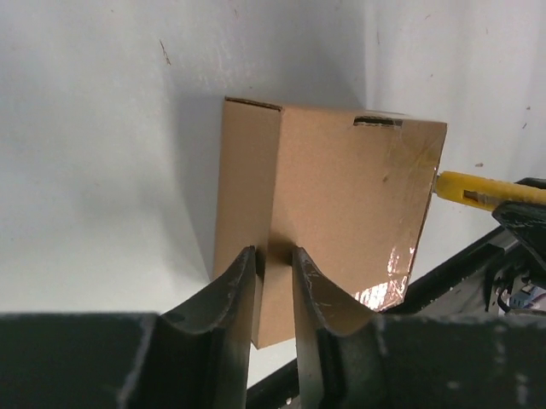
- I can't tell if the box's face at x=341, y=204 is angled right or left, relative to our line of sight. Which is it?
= Right
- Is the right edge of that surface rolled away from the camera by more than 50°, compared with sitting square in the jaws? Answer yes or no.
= No
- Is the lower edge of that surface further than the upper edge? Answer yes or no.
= Yes
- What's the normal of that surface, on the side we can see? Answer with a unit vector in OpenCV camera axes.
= x=0.49, y=0.33, z=-0.81
